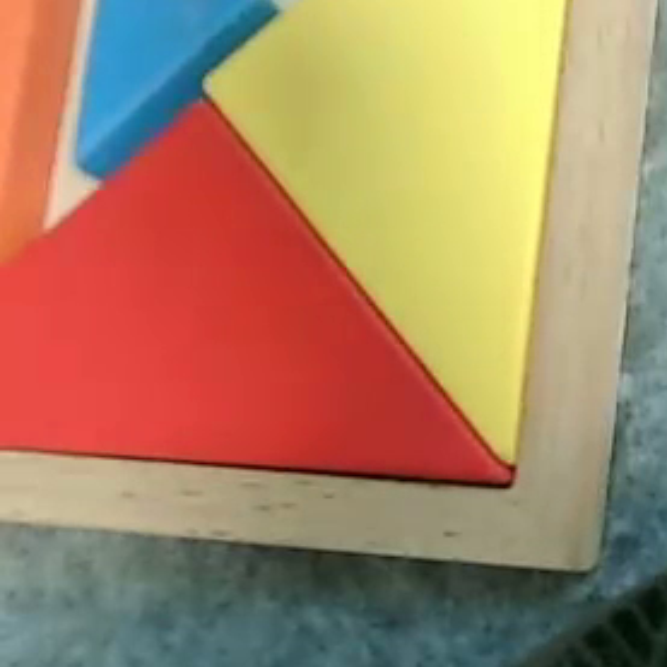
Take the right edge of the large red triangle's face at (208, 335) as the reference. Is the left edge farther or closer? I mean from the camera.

Farther.

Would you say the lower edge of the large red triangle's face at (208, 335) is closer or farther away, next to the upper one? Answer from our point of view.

Closer.

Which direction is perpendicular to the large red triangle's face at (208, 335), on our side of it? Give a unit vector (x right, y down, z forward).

(-0.48, -0.18, -0.86)

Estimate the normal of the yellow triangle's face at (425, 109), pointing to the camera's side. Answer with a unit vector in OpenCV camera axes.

(-0.45, -0.20, -0.87)

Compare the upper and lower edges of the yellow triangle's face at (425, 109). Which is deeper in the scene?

Upper.

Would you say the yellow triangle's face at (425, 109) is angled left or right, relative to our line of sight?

Left.

